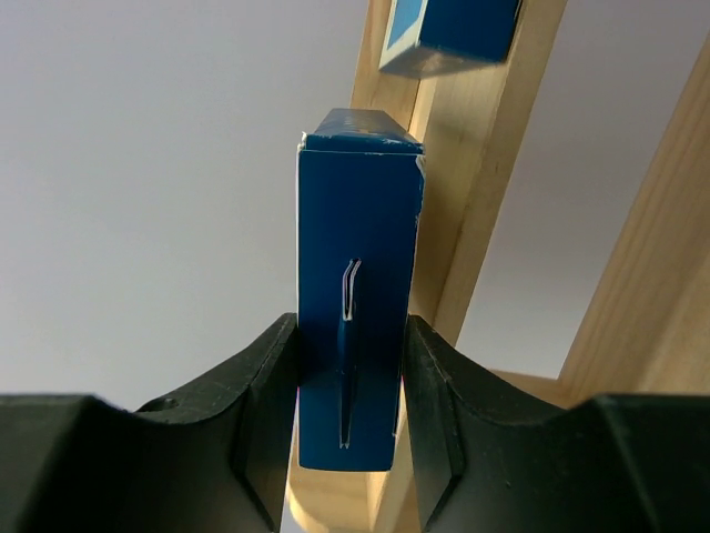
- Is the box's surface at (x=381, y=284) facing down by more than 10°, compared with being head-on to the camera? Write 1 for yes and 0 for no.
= 1
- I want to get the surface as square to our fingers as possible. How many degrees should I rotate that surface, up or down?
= Turn it down by 28°.
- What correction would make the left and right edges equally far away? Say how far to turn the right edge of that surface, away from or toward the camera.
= Turn it toward the camera by 6°.
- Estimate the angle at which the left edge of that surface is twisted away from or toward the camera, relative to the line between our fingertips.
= Toward by 2°.
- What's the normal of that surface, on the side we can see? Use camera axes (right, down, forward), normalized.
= [0.05, 0.38, -0.92]
